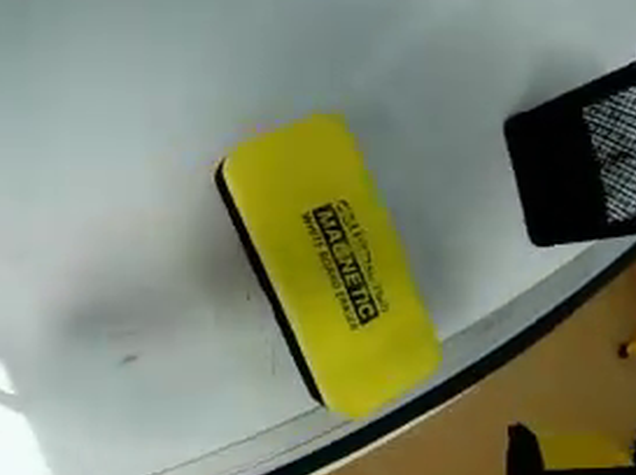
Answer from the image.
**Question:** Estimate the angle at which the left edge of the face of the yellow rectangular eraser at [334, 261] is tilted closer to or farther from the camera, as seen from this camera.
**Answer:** 20° closer to the camera

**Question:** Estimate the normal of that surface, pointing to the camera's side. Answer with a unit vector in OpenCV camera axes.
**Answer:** [0.31, -0.07, -0.95]

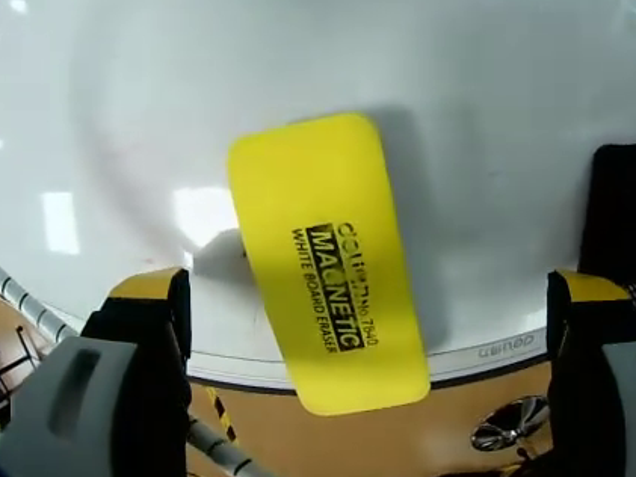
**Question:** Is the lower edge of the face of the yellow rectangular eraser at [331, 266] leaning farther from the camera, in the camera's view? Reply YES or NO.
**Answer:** YES

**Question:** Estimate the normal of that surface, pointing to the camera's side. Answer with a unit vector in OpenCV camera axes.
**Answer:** [-0.14, 0.23, -0.96]

